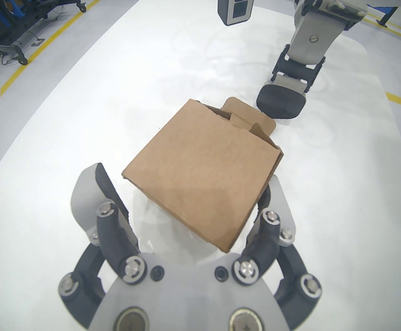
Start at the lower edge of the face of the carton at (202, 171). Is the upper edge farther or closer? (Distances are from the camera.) Farther
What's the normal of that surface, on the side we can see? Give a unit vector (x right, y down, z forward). x=0.08, y=-0.37, z=-0.92
